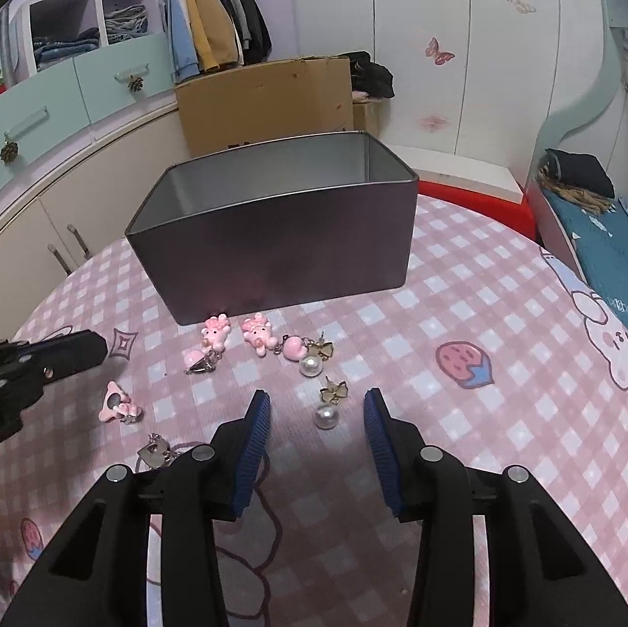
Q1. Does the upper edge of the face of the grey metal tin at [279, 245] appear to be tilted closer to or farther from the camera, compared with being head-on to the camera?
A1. closer to the camera

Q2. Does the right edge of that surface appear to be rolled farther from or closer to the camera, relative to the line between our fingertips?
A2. farther from the camera

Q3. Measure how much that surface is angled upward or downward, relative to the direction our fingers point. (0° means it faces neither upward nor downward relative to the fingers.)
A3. 35° downward

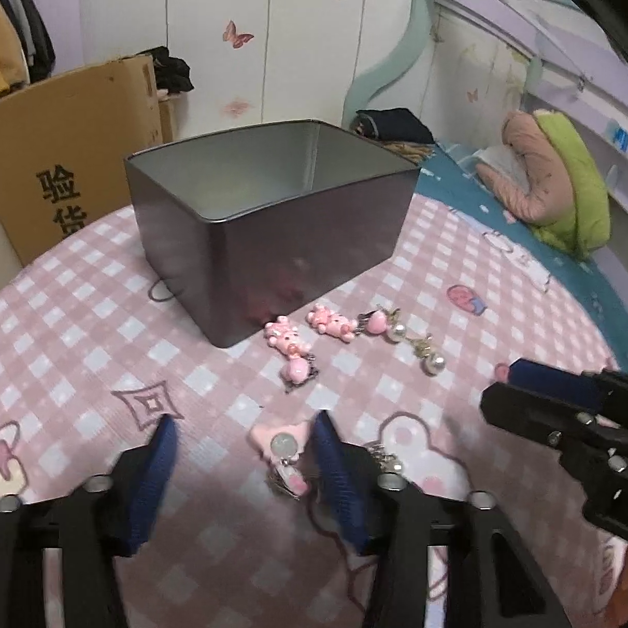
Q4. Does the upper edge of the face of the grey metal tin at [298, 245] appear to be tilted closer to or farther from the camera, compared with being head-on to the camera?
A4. closer to the camera

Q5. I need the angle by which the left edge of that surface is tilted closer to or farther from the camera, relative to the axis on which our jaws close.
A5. 35° closer to the camera

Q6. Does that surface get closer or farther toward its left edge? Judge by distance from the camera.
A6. closer

